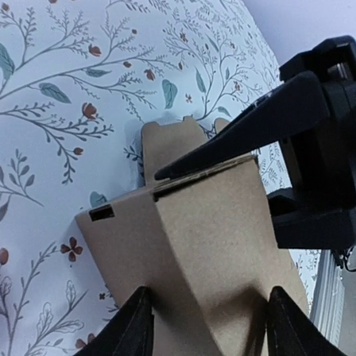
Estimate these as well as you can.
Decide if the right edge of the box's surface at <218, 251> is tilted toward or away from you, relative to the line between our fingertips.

away

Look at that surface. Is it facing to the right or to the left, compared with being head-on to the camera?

right

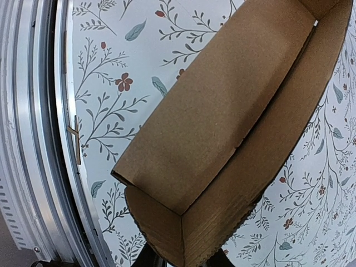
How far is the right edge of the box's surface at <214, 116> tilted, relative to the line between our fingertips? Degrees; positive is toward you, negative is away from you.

-3

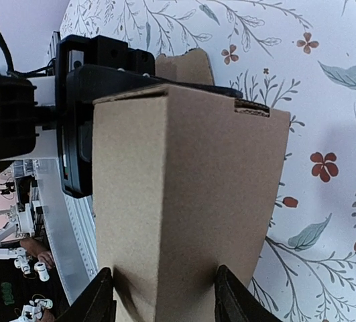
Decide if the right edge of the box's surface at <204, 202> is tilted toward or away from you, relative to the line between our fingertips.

away

